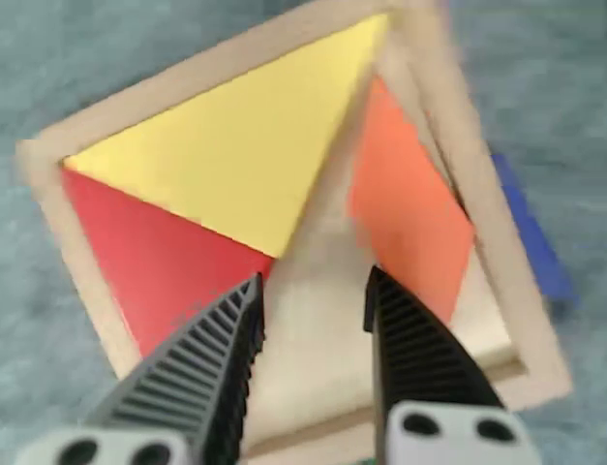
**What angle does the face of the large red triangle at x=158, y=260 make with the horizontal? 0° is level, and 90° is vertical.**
3 degrees

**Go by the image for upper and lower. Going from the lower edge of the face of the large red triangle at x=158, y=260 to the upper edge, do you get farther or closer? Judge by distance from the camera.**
Closer

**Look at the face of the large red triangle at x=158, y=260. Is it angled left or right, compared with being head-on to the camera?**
Left

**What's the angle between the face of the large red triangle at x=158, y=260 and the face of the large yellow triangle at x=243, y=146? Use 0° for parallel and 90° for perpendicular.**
2 degrees

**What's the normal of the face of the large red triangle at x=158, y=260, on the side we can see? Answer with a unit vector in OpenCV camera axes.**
x=-0.13, y=0.16, z=-0.98

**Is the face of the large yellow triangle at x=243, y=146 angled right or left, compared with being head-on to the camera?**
Left

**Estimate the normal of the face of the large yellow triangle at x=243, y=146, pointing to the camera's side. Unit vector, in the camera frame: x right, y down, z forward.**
x=-0.10, y=0.17, z=-0.98

